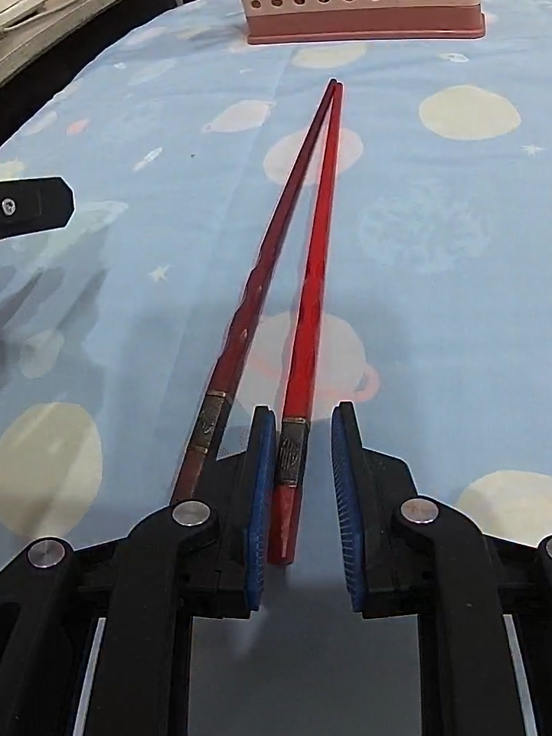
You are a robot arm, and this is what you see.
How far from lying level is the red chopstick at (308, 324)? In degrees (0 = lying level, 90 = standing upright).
0°
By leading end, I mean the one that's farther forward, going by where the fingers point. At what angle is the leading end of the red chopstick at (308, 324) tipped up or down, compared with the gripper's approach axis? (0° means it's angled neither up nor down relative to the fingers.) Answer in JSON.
{"direction": "up", "degrees": 38}
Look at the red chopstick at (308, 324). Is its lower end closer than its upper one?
yep
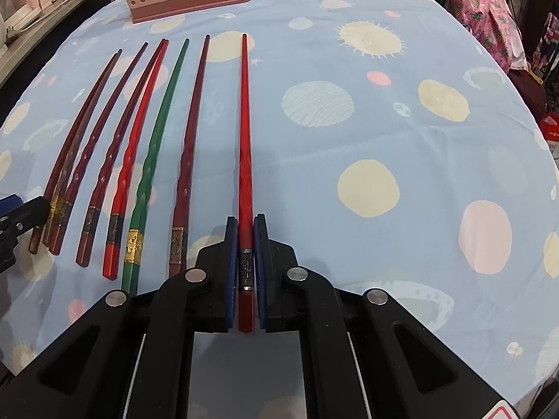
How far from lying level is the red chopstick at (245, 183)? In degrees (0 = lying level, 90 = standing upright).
3°
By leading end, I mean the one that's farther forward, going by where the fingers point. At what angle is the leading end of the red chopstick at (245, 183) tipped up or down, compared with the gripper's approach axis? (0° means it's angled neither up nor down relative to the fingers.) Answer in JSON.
{"direction": "up", "degrees": 39}
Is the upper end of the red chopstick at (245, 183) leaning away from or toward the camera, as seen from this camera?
away
